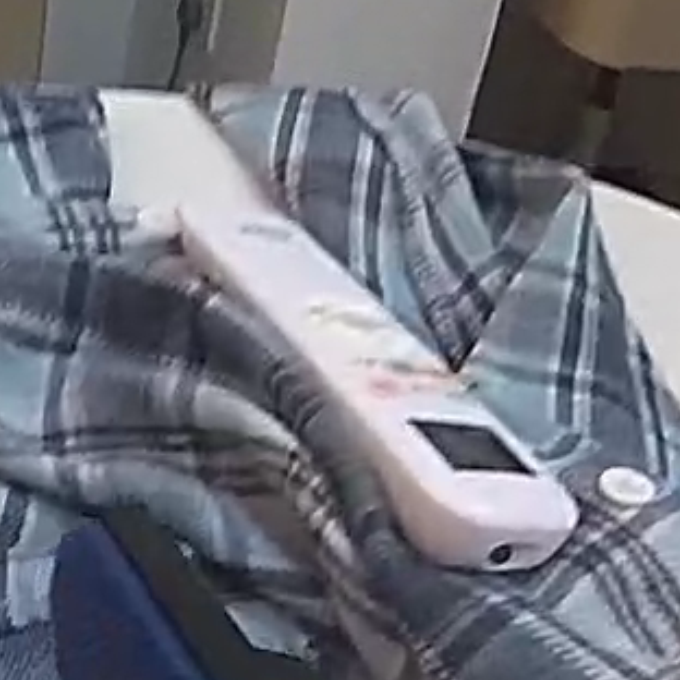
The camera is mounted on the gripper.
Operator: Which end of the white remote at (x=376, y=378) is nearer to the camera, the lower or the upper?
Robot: Lower
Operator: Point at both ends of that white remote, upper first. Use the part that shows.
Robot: (x=207, y=190) and (x=534, y=571)
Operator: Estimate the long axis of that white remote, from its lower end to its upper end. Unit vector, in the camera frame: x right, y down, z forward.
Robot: (-0.46, -0.49, 0.74)
